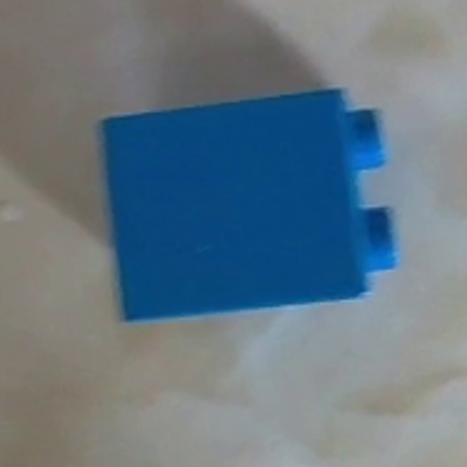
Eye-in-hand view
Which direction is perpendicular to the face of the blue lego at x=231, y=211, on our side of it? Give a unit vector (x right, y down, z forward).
[-0.16, 0.05, -0.99]
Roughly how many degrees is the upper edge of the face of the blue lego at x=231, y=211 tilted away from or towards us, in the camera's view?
2° towards
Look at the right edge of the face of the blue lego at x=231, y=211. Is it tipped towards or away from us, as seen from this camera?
Towards
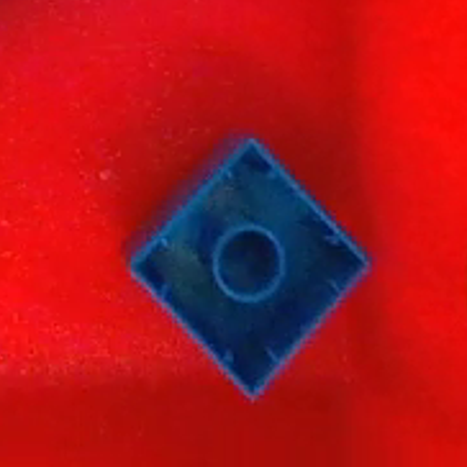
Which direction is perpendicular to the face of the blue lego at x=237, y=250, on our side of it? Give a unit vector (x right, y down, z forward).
[0.15, 0.10, -0.98]
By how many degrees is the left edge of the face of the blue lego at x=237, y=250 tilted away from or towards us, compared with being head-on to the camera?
9° towards
